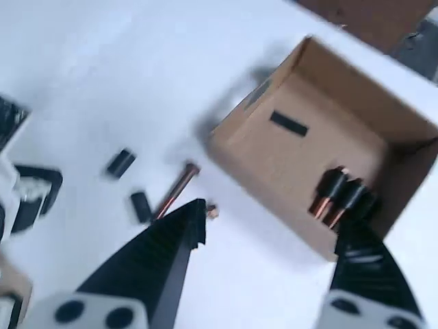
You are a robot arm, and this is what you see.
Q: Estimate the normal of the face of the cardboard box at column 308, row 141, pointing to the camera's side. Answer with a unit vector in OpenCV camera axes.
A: [0.12, -0.33, -0.94]
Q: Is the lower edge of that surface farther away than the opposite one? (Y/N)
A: N
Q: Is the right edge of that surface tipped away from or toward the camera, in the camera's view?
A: Away
